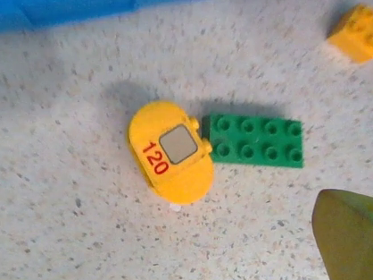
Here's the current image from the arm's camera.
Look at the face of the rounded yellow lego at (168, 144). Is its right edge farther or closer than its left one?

farther

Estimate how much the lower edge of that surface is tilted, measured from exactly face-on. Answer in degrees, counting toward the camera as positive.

3

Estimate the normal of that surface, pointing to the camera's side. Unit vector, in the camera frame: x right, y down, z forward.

(0.23, -0.07, -0.97)

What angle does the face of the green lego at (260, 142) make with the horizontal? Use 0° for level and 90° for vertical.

4 deg

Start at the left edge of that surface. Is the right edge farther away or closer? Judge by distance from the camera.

farther away

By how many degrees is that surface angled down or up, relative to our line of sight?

up by 8 deg

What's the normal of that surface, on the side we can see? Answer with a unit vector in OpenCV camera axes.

(0.24, -0.13, -0.96)

